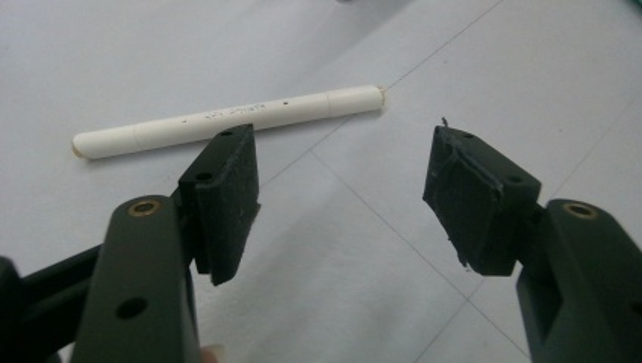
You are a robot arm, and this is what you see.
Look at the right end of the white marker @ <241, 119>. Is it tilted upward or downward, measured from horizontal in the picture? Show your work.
Ends: right <384, 94>; left <72, 148>
Result: upward
